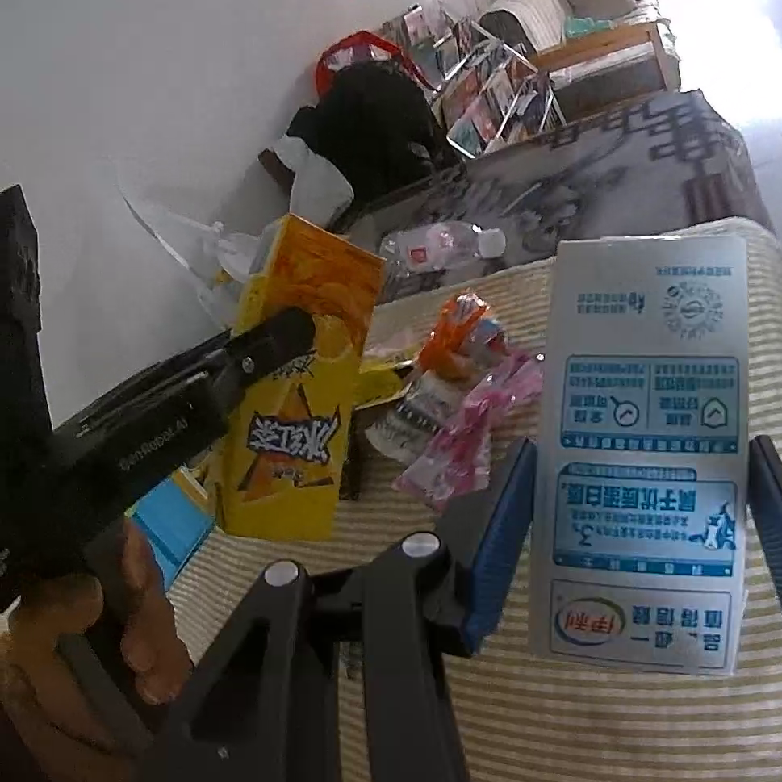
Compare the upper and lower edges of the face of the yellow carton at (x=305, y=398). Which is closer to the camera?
The upper edge
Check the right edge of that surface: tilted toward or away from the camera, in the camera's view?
Away from the camera
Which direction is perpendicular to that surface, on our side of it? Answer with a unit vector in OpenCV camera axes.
x=0.53, y=0.12, z=-0.84
